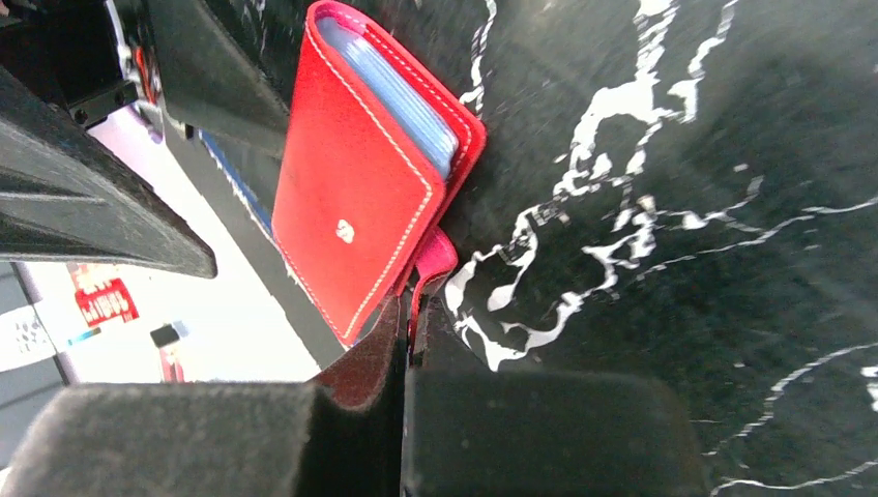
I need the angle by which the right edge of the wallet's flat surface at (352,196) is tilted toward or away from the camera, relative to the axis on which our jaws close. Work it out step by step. Normal (right, down, forward): [-0.70, 0.33, -0.63]
Line between the fingertips: [1.00, -0.01, 0.01]
Result: Toward by 45 deg.
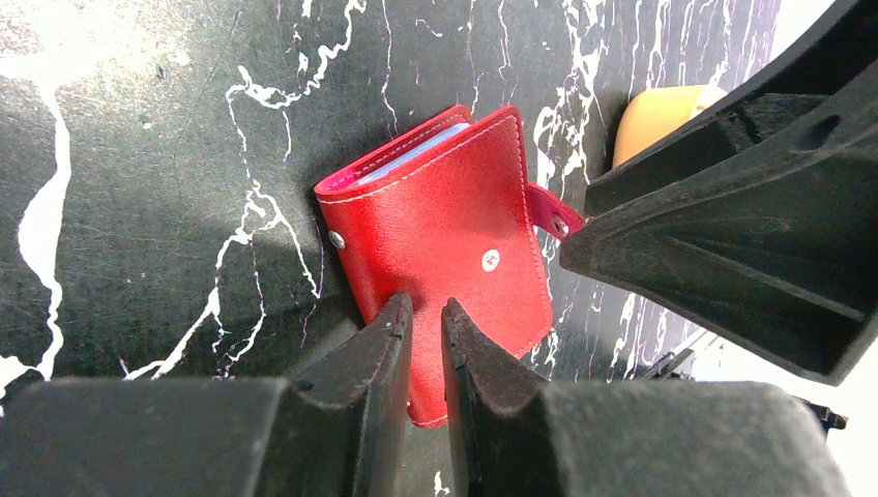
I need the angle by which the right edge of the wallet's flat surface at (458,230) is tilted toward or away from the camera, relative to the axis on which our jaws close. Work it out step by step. Normal (right, down, forward): [0.60, 0.28, -0.75]
Line between the fingertips: [1.00, 0.00, 0.02]
Result: Away by 36 deg.
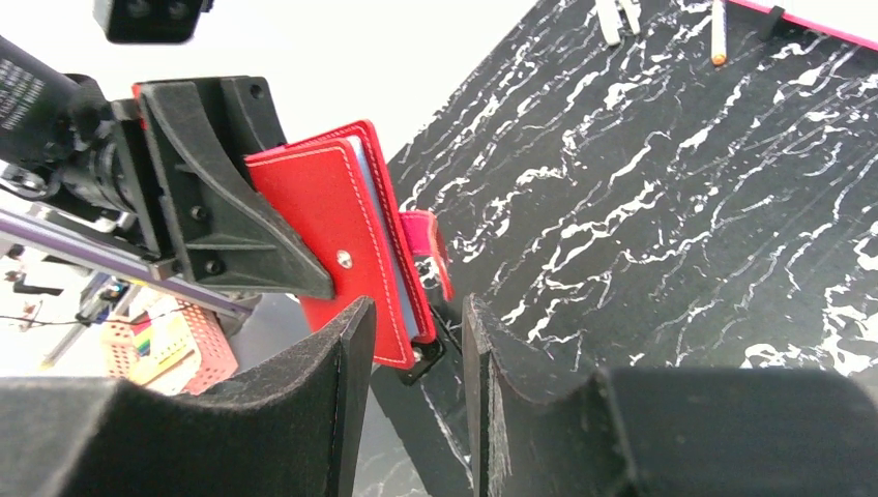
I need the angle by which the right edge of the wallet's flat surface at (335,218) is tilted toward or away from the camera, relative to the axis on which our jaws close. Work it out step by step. Normal (right, down, forward): [-0.55, 0.39, -0.74]
Line between the fingertips: [1.00, -0.01, 0.01]
Result: Toward by 34 deg.
